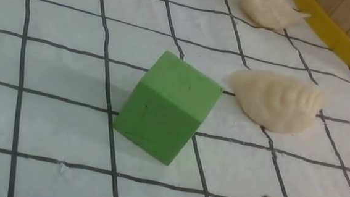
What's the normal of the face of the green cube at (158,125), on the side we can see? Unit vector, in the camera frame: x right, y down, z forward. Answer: (-0.34, 0.49, -0.81)
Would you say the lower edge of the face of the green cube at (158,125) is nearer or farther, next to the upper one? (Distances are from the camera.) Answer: Farther.
